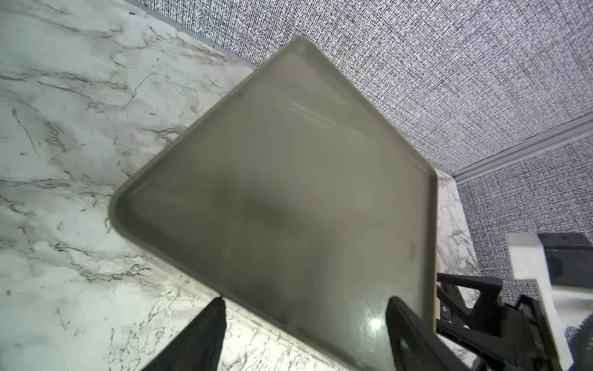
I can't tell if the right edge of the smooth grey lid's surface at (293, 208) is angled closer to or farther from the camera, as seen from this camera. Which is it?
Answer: farther from the camera
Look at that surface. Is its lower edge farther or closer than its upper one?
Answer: closer
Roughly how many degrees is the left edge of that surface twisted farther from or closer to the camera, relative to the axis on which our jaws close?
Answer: closer to the camera by 27 degrees
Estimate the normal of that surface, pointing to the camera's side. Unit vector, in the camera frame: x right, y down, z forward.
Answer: x=0.44, y=-0.29, z=-0.85
